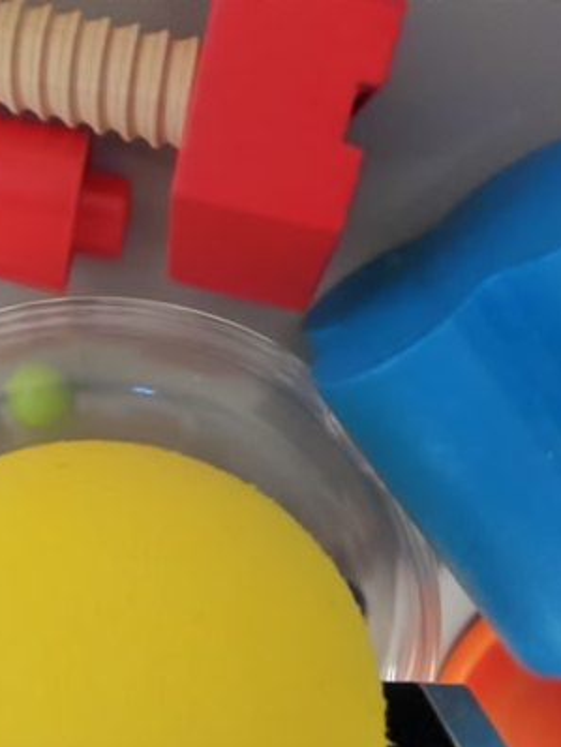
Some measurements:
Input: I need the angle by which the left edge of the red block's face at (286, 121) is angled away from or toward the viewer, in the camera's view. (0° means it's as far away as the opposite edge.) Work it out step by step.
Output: Normal (right, down, forward): [-0.02, 0.29, -0.96]
Result: away from the viewer by 1°
